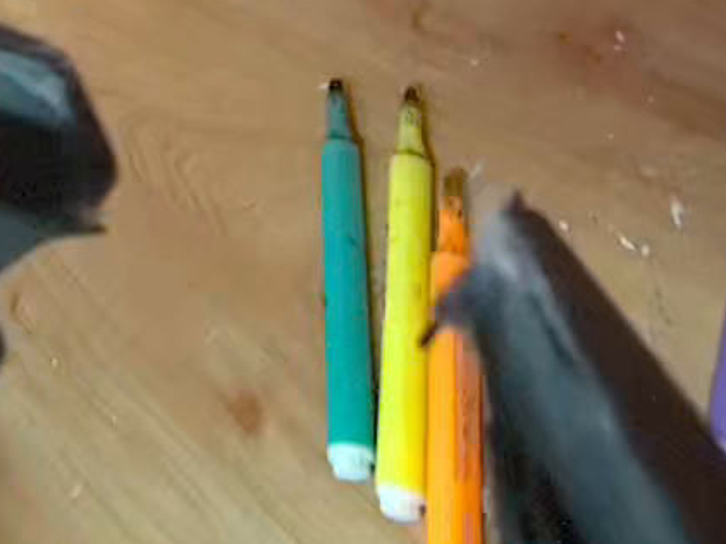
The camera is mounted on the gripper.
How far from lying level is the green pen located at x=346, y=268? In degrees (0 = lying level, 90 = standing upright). 2°
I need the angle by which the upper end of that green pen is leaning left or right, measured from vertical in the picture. 2° left
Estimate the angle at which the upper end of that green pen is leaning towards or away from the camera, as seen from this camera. 25° away
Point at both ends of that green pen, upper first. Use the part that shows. x=338, y=80 and x=354, y=483
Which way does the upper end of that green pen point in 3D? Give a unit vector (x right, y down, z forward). [-0.02, -0.91, 0.41]
